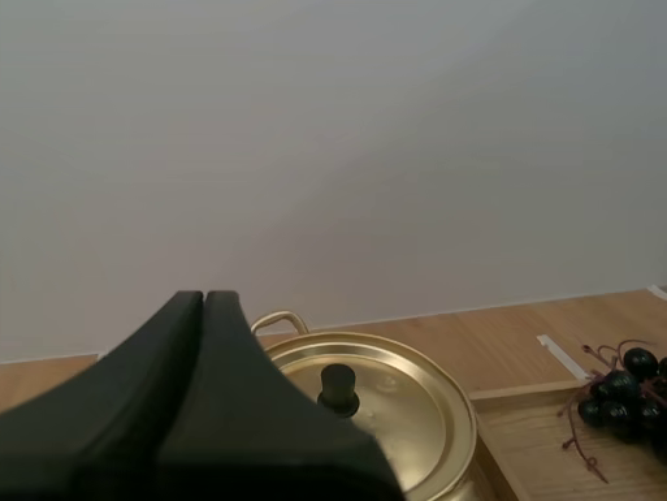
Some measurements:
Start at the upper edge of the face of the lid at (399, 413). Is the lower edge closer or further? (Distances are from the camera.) Closer
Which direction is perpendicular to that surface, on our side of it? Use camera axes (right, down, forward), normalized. (0.03, -0.91, -0.40)
